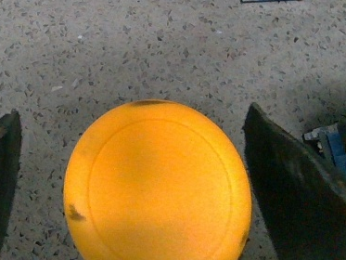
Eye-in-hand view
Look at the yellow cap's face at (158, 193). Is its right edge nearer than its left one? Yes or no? No.
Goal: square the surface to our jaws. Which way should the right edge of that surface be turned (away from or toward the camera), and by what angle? Turn it away from the camera by 3°.
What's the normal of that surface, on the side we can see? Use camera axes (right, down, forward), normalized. x=0.18, y=-0.21, z=-0.96
